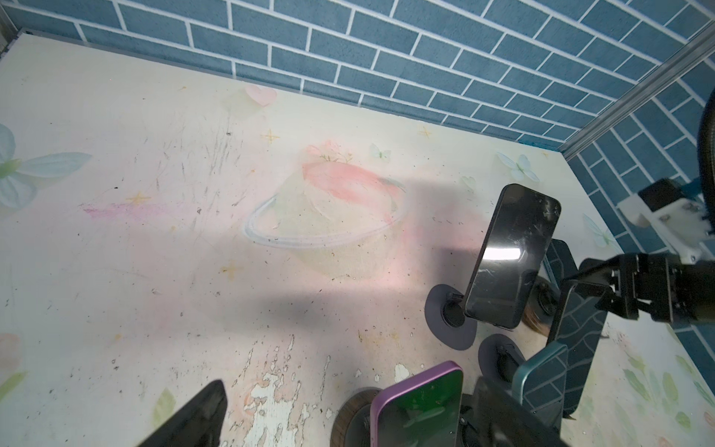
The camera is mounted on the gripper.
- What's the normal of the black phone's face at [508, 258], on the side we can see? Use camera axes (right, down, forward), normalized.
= [0.08, 0.02, -1.00]
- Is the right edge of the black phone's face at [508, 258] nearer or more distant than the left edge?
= More distant
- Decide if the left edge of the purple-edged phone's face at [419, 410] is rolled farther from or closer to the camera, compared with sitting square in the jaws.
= Closer
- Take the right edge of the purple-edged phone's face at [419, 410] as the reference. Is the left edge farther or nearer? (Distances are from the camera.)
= Nearer
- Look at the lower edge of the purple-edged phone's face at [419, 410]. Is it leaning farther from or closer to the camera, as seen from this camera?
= Farther
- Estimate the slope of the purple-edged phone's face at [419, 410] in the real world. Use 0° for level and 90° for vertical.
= 41°
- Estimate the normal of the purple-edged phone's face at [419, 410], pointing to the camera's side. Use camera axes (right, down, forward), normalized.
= [0.43, 0.16, -0.89]
